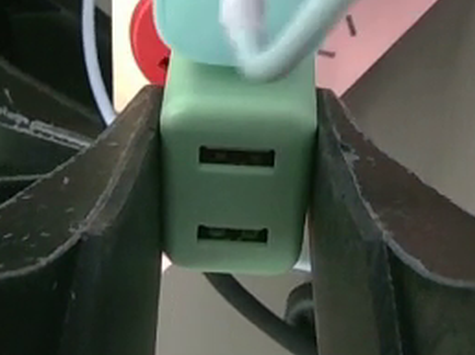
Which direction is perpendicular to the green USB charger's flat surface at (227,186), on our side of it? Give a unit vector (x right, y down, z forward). [-0.09, 0.62, -0.78]
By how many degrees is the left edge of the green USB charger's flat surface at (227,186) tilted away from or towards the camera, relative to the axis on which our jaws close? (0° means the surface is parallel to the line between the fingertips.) 4 deg away from the camera
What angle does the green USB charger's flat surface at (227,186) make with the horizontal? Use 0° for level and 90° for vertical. 29 deg
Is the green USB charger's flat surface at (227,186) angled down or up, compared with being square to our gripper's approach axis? up
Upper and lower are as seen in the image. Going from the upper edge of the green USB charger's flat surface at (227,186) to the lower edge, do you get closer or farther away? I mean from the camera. farther away
